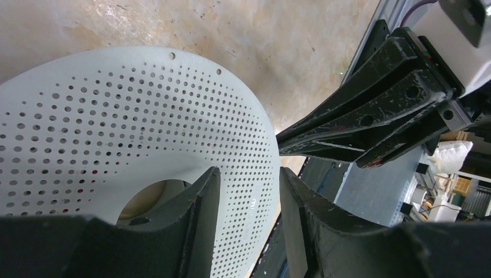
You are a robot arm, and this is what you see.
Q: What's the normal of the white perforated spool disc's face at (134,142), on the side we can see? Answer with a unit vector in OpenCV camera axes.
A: [0.60, 0.24, -0.76]
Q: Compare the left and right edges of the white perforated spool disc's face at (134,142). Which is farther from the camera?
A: right
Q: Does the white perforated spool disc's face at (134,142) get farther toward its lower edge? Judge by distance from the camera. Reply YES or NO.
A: YES
